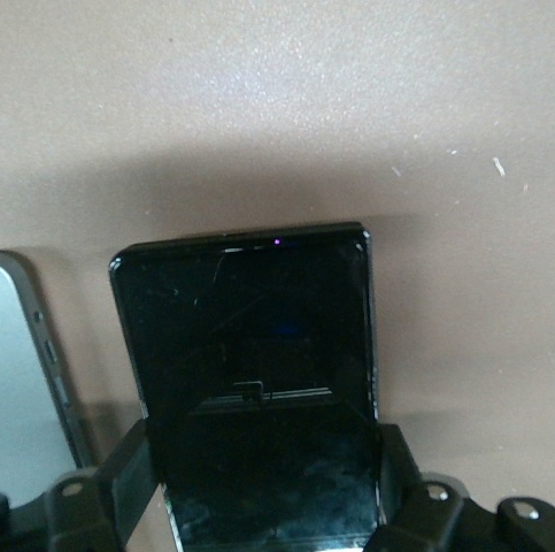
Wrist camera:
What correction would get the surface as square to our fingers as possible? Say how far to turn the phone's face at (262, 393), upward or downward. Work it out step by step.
Normal (right, down, forward): [-0.05, 0.27, -0.96]
Fingers: [0.04, -0.11, 0.99]
Result: turn it 9° up
